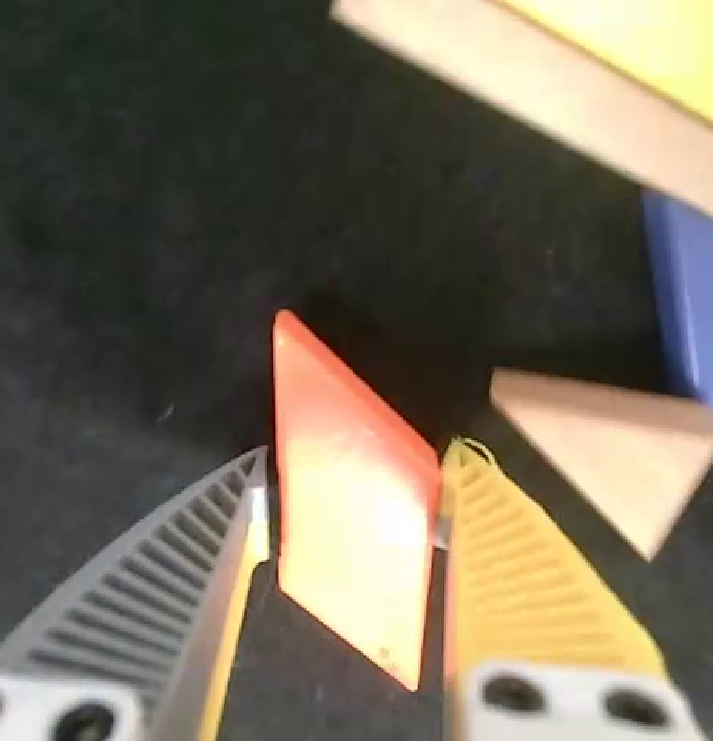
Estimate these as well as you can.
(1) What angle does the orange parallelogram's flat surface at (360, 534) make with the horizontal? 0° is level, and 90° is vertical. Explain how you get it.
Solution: Normal (right, down, forward): (-0.04, 0.40, -0.91)
Up: (0.09, 0.45, -0.89)
Result: 8 degrees
